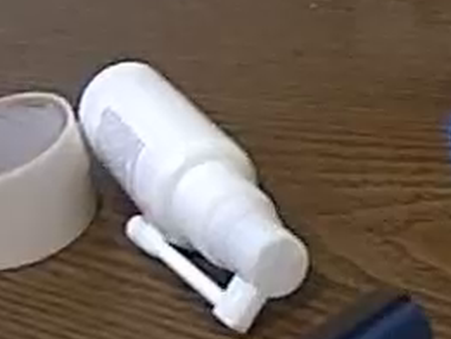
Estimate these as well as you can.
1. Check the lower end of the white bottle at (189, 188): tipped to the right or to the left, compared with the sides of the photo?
to the right
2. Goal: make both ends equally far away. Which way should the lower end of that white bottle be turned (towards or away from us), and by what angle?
turn it away from us by 47°
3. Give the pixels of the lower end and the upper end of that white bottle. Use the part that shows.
(280, 302) and (103, 70)
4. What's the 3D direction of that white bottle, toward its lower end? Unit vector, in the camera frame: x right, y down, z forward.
[0.45, 0.53, -0.71]
